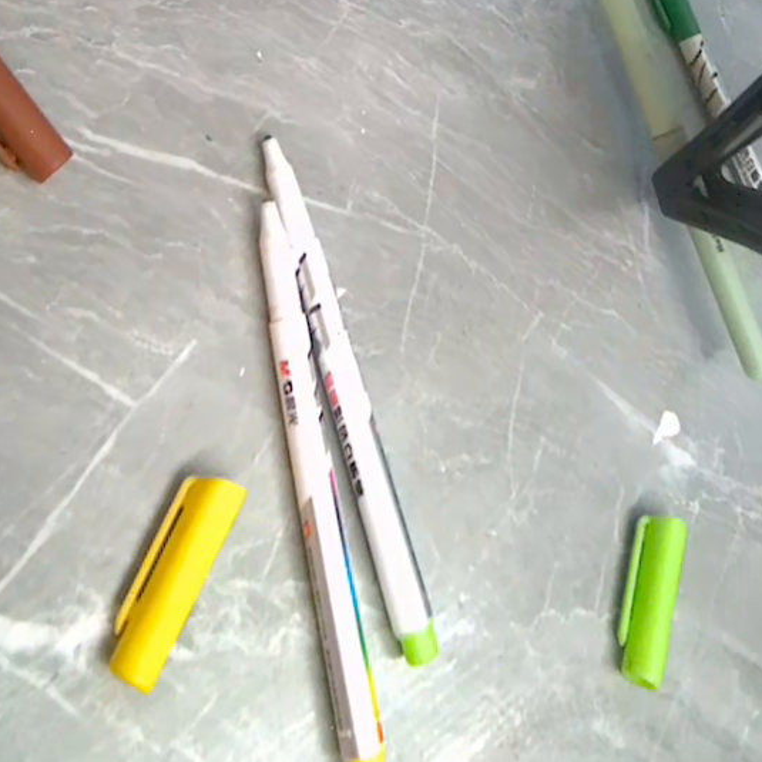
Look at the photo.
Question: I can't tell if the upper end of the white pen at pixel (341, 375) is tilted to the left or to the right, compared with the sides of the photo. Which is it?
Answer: To the left.

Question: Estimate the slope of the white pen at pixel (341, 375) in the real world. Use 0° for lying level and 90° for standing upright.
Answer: 0 degrees.

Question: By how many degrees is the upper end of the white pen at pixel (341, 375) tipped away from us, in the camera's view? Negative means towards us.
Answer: -5

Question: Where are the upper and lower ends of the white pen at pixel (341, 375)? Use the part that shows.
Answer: (272, 135) and (424, 664)

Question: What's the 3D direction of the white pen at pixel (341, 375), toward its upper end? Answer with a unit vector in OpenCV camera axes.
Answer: x=-0.34, y=-0.94, z=-0.10

